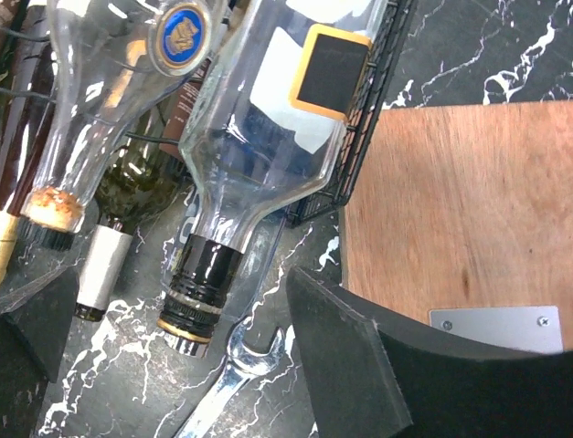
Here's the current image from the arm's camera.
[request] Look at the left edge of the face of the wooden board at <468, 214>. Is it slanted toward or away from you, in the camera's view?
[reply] toward
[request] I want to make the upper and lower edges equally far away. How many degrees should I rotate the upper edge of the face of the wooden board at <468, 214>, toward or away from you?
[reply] turn it toward me by 7°
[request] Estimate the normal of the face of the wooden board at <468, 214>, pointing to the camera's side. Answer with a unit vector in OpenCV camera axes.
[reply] [0.19, -0.09, -0.98]
